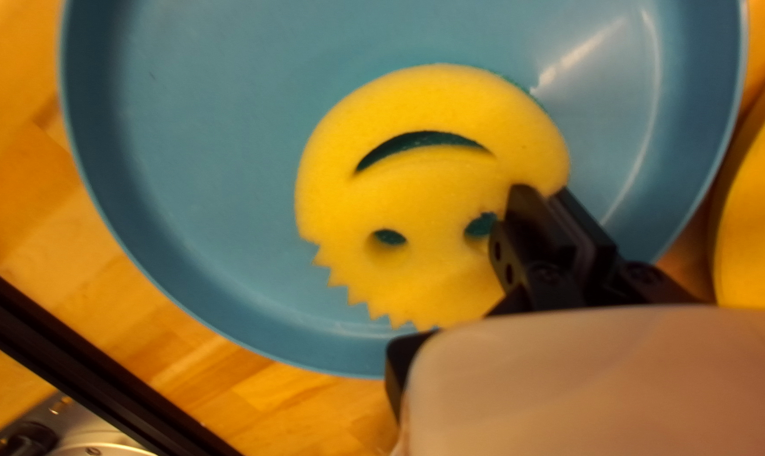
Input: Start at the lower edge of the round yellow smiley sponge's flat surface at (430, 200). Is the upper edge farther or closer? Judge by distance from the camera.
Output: Closer
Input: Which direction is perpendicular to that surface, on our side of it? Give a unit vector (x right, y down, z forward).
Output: (-0.05, 0.54, -0.84)
